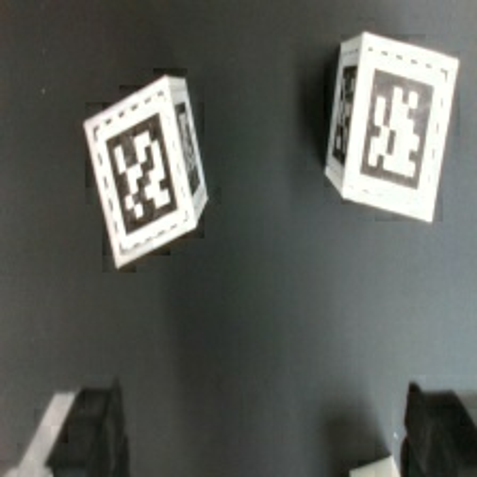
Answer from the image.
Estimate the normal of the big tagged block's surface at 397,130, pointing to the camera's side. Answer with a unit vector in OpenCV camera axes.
(-0.06, 0.24, -0.97)
